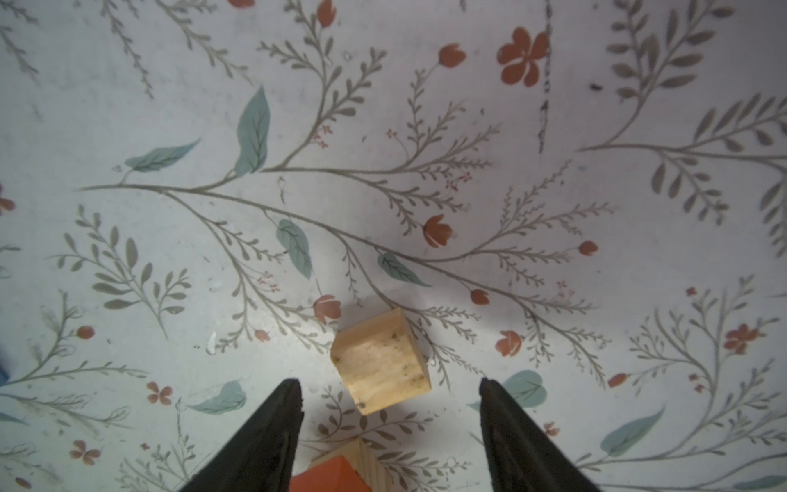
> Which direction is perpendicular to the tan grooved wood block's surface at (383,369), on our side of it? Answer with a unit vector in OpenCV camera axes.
x=0.00, y=0.26, z=-0.97
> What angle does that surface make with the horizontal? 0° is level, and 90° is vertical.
2 deg
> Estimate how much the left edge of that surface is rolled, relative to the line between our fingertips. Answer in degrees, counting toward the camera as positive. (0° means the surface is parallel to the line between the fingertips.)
-1
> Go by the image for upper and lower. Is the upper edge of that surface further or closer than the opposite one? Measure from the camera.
closer
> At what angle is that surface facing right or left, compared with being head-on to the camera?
left by 2 deg
